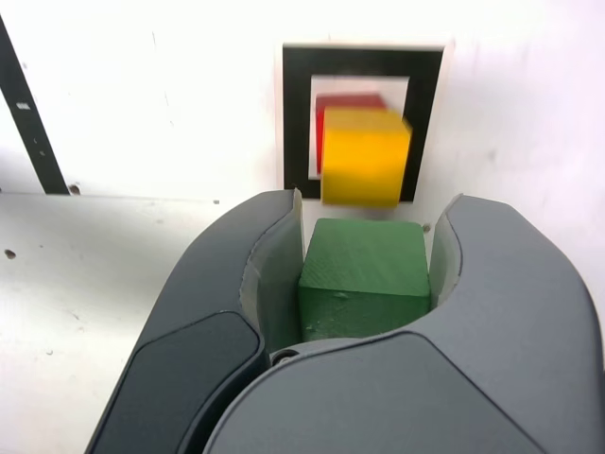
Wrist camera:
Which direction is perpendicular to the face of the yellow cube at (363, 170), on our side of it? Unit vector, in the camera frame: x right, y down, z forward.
[-0.04, 0.50, -0.86]
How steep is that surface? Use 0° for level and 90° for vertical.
3 deg
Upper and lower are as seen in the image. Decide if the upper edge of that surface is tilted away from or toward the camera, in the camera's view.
Toward
